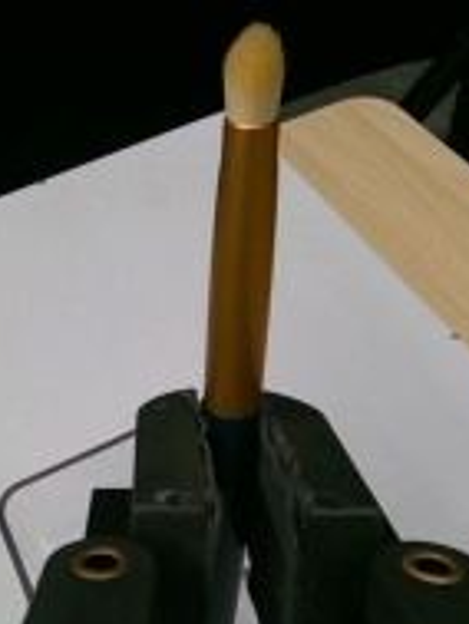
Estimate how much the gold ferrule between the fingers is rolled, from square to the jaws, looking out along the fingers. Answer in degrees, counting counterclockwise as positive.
-1

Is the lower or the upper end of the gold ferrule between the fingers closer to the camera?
upper

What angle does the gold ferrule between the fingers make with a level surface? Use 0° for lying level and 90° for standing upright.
59°

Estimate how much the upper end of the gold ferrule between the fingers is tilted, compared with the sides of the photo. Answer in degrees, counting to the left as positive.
-5

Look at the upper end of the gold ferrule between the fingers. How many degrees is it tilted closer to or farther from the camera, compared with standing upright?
31° farther

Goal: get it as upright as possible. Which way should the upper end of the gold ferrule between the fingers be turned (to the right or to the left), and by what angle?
turn it 5° left

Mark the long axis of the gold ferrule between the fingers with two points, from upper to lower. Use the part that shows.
(254, 123) and (230, 418)

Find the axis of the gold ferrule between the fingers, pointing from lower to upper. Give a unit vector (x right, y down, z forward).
x=0.07, y=-0.95, z=-0.31

